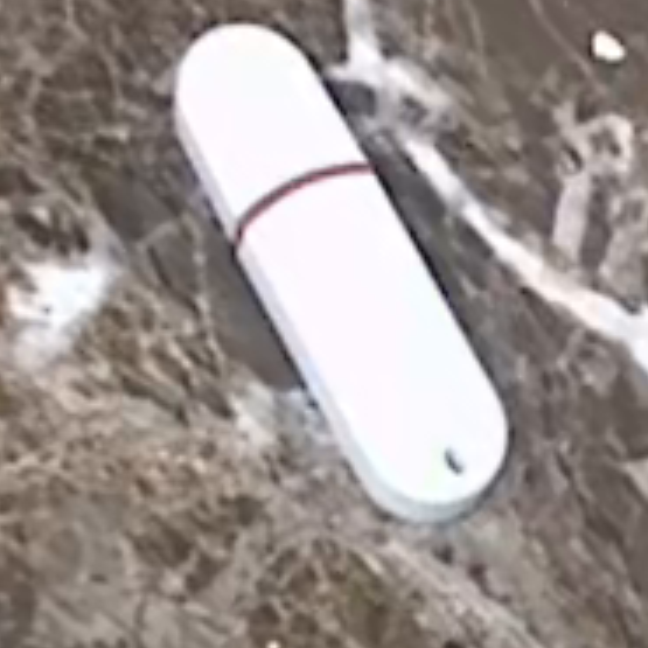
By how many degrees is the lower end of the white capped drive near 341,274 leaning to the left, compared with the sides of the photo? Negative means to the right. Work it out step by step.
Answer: Ends: lower 467,513; upper 213,28
Result: -28
